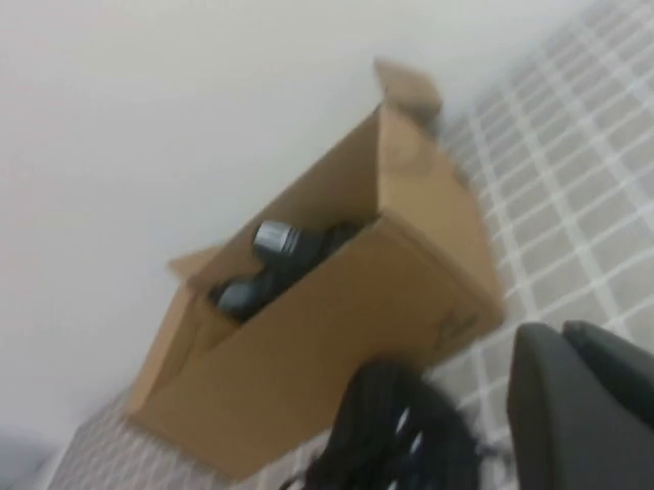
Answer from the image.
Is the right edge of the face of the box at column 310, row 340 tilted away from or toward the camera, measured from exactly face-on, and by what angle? toward by 6°
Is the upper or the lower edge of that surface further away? lower
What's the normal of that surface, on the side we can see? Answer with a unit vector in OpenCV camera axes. [-0.05, 0.59, -0.81]
